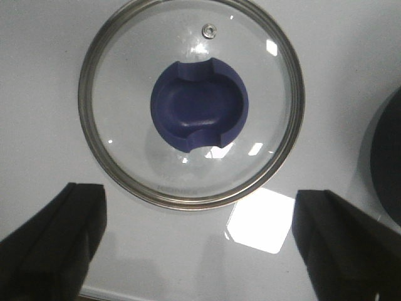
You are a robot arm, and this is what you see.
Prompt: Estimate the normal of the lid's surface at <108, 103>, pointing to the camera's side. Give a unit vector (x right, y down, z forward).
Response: (0.09, 0.19, -0.98)

